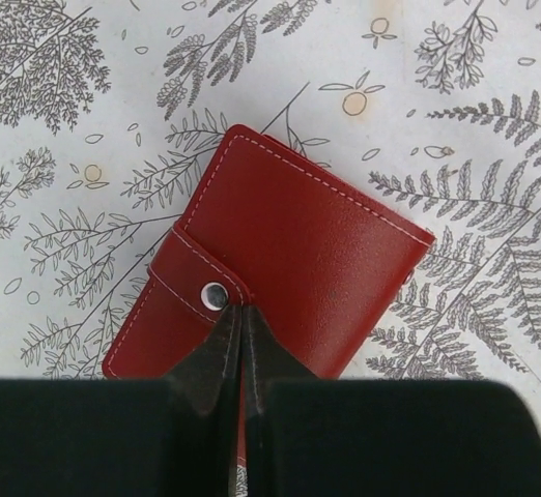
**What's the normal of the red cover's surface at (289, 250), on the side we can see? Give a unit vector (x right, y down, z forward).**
(-0.16, 0.12, -0.98)

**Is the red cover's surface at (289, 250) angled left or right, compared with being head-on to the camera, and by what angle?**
Left by 7°.

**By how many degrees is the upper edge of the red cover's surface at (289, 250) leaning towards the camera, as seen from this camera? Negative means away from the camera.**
7

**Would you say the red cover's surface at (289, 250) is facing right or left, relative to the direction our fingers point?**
Left.

